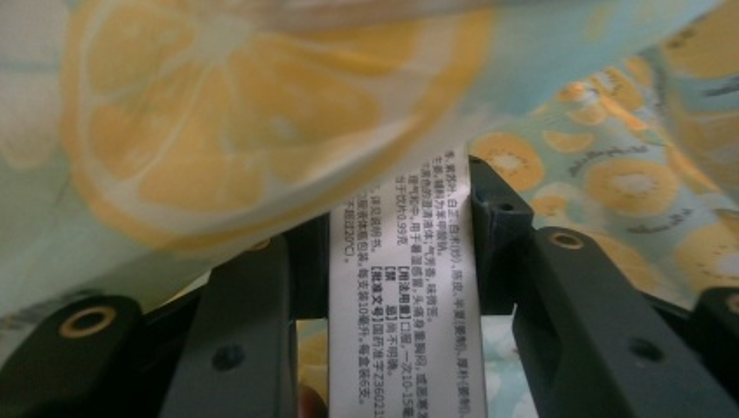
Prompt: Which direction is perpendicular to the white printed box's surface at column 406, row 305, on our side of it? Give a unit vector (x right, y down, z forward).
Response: (0.01, -0.28, -0.96)

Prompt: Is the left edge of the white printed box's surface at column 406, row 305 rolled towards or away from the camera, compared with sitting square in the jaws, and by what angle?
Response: towards by 1 deg

